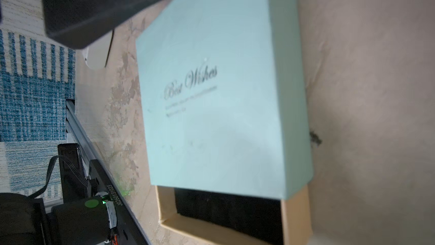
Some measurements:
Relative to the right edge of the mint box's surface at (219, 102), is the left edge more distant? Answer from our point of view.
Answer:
Yes
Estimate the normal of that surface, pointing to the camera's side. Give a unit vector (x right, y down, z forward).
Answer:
(-0.64, -0.04, -0.77)
